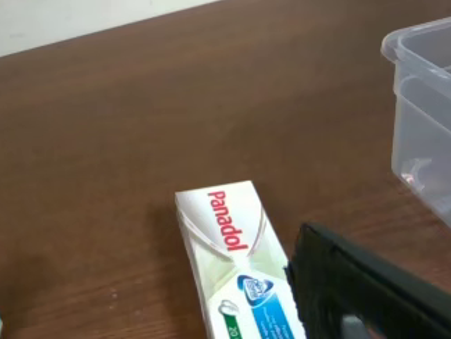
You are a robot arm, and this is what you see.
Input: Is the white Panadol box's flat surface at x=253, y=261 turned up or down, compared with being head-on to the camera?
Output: up
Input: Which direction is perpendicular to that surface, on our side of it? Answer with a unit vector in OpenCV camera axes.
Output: (-0.03, -0.74, -0.67)
